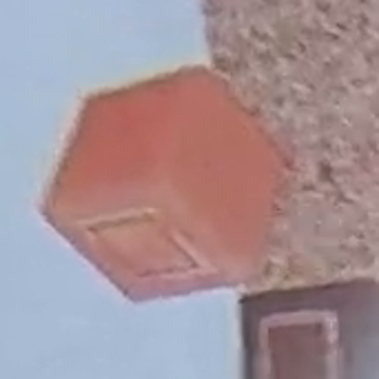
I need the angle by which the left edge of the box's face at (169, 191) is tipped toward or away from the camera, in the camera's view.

Away by 6°

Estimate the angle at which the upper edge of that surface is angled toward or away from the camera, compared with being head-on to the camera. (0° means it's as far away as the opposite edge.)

Away by 16°

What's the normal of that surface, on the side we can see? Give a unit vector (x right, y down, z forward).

(-0.08, -0.27, -0.96)

